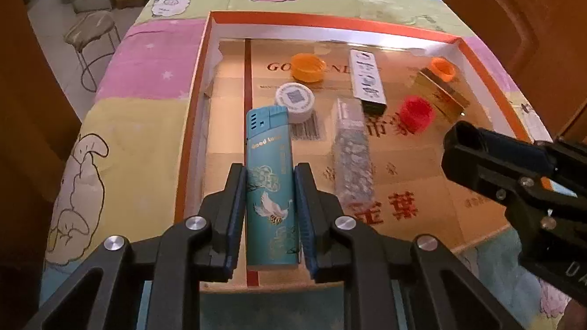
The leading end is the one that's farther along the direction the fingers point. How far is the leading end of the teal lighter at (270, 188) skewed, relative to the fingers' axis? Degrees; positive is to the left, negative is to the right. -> 4
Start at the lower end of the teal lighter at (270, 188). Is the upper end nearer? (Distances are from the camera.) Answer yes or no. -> no
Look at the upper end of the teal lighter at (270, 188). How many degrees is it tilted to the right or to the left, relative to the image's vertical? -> 3° to the left
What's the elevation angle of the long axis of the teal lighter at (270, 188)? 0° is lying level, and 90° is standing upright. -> 4°
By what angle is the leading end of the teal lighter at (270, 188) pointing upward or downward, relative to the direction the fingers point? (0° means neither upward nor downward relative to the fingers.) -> 36° upward
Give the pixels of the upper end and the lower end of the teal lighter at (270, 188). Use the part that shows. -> (265, 106) and (274, 269)
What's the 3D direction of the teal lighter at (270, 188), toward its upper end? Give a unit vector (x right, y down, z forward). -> (-0.10, -0.90, 0.42)
